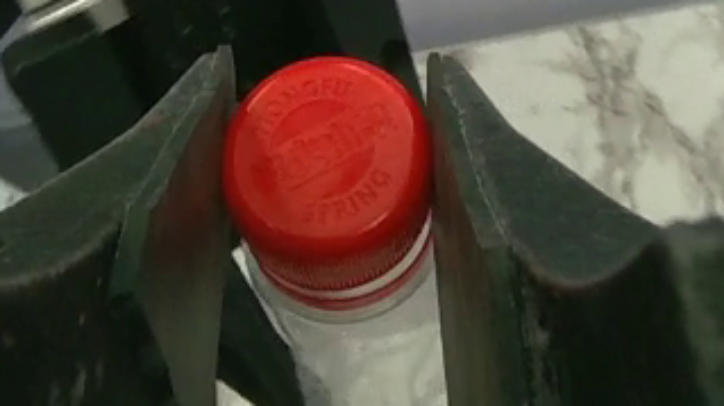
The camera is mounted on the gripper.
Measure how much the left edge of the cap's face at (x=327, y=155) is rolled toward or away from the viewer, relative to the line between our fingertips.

6 deg away

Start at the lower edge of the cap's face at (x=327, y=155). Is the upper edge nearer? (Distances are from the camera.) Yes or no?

no

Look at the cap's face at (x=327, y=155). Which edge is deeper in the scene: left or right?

left

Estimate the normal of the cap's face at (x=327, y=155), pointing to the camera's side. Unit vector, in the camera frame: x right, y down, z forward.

x=-0.13, y=-0.39, z=-0.91

